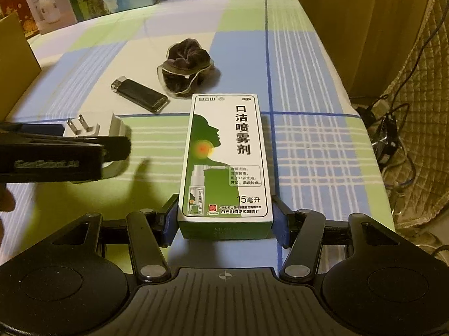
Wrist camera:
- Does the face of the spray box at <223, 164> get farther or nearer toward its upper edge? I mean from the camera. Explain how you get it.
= Normal (right, down, forward): [-0.03, -0.56, -0.83]
Result: farther
